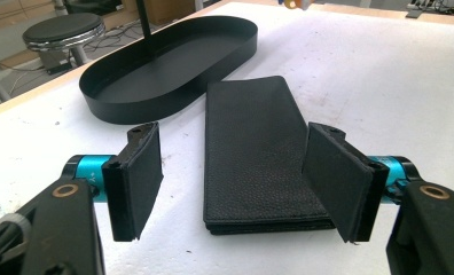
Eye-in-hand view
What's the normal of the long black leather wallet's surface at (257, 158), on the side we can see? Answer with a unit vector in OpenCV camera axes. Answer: x=-0.03, y=-0.73, z=-0.68
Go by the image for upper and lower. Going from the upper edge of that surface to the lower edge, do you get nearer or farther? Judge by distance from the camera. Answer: Nearer.
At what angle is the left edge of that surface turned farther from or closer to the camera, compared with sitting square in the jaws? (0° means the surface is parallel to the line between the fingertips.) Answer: Farther by 4°.
